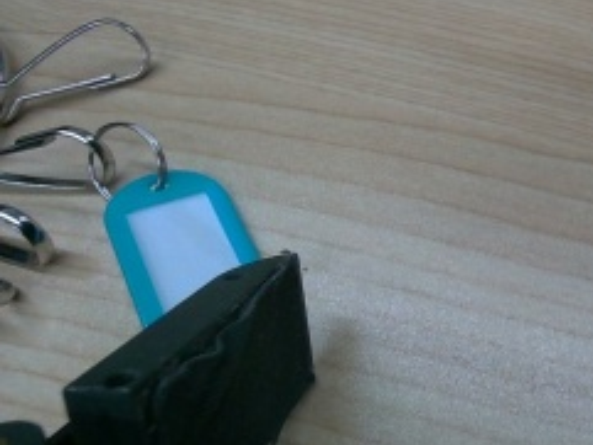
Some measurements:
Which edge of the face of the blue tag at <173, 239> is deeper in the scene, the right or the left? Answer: Left.
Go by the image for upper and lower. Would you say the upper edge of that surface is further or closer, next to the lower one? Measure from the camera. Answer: Further.
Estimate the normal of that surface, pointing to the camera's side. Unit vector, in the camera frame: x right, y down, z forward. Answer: x=-0.23, y=-0.46, z=-0.86
